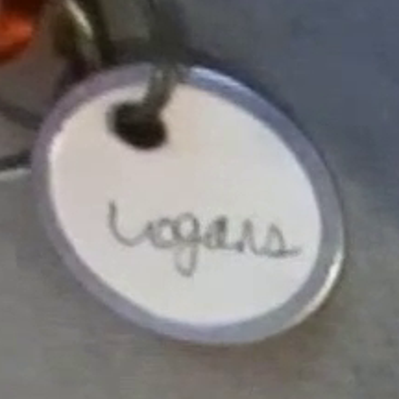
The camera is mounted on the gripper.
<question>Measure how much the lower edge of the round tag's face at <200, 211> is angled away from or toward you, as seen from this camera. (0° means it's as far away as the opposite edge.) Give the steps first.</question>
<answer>Normal (right, down, forward): (-0.41, 0.18, -0.89)
Result: Away by 12 degrees</answer>
